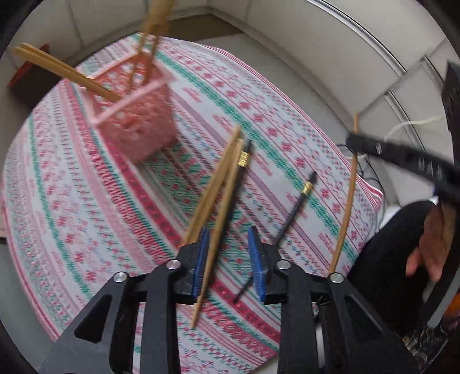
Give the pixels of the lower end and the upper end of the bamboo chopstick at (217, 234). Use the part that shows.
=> (193, 328) and (242, 139)
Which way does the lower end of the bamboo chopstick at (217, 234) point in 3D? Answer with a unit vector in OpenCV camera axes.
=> x=-0.24, y=0.94, z=-0.26
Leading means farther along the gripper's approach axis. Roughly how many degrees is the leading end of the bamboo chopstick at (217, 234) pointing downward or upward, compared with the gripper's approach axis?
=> 60 degrees up
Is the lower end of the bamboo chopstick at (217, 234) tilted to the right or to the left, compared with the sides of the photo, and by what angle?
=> 14 degrees left
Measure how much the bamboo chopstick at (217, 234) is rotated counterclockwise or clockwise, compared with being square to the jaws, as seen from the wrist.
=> 16 degrees CW
